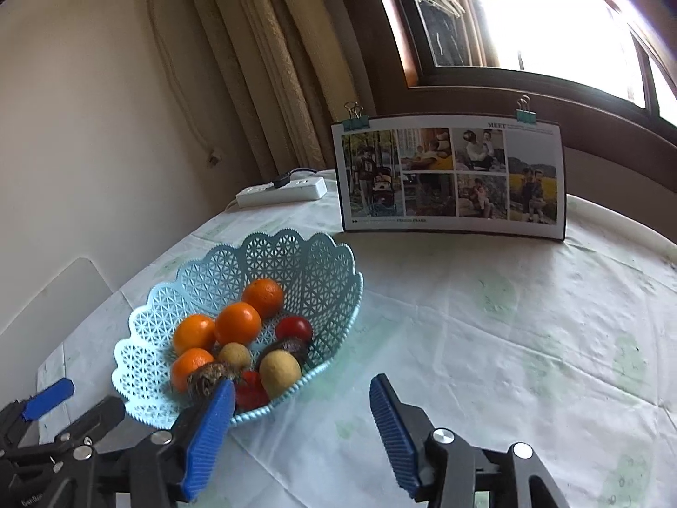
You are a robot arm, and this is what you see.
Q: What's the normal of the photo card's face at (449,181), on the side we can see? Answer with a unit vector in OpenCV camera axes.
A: (-0.33, 0.27, -0.91)
